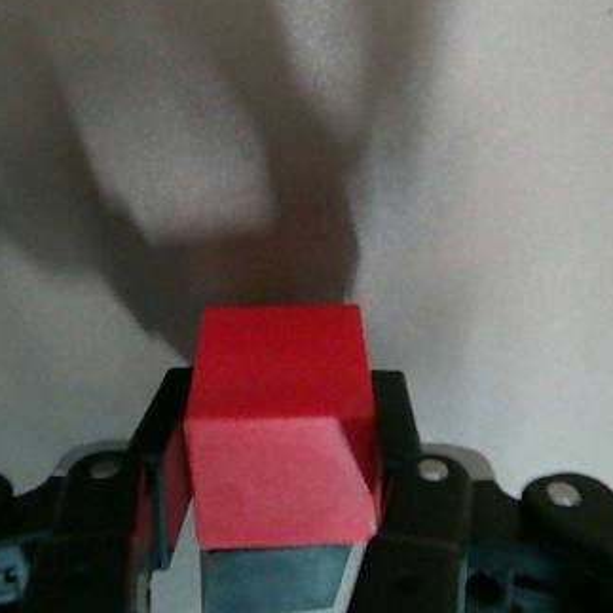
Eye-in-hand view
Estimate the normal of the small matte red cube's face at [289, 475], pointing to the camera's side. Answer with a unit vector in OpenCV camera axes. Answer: [0.01, 0.53, -0.85]
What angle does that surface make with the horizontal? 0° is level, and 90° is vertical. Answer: 16°
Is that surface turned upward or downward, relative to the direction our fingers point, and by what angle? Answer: down by 16°
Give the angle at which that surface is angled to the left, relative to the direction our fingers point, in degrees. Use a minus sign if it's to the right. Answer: -2
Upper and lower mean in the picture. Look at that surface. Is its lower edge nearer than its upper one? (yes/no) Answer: no
